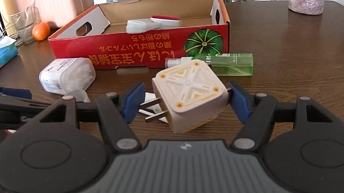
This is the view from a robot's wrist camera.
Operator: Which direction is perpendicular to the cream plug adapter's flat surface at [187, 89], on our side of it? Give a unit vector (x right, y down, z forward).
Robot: x=-0.08, y=-0.57, z=-0.82
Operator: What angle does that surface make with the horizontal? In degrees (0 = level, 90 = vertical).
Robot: 14°
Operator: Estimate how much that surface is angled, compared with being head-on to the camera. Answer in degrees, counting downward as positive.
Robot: -37
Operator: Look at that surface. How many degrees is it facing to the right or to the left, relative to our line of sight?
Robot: left by 2°
